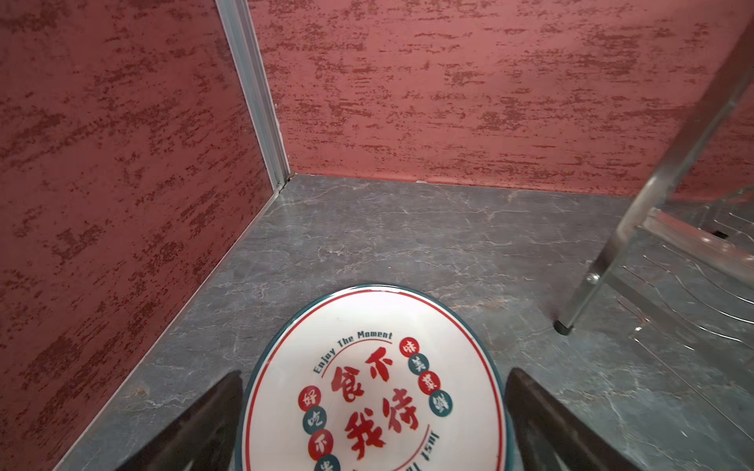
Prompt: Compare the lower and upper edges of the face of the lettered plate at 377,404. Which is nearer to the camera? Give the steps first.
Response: Normal (right, down, forward): [-0.03, -0.76, -0.65]
Result: lower

